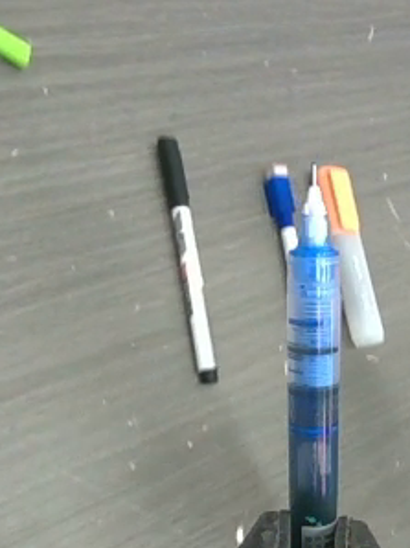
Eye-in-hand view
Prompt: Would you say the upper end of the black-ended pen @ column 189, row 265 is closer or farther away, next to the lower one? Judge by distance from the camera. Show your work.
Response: Ends: upper column 166, row 136; lower column 210, row 383
Axis, lower to upper (right, down, forward): [-0.15, -0.94, 0.32]
Result: farther away

